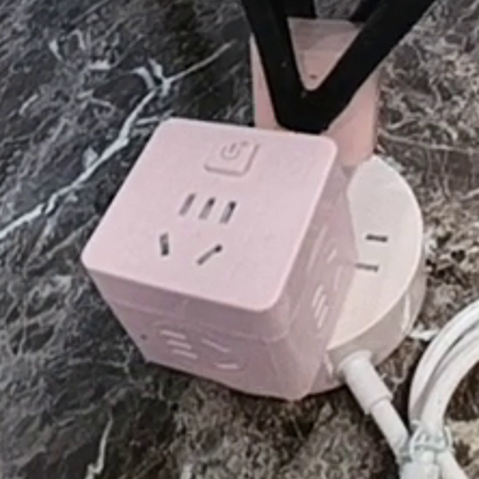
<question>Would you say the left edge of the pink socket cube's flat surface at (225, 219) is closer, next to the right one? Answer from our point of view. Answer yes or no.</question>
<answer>no</answer>
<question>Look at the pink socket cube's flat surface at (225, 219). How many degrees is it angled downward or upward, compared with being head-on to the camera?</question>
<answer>36 degrees upward</answer>
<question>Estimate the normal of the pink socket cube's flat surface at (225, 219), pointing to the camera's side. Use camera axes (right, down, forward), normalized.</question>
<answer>(-0.22, -0.55, -0.80)</answer>
